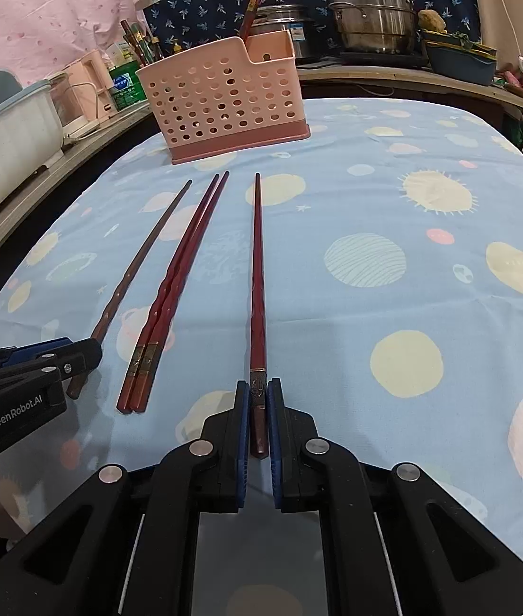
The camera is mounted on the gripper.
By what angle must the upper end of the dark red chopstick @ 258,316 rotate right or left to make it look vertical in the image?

0 degrees

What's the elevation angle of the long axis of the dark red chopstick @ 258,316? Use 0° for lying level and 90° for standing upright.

2 degrees

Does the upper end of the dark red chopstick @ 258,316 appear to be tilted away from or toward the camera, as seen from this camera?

away

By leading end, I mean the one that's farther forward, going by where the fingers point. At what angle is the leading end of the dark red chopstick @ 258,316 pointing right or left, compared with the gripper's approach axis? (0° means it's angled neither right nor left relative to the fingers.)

1 degree left

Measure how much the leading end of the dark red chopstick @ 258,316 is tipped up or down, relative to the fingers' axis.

36 degrees up

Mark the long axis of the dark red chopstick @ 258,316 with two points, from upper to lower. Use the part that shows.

257,173 and 259,458

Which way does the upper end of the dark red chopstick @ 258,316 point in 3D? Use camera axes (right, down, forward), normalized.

x=-0.01, y=-0.75, z=0.66

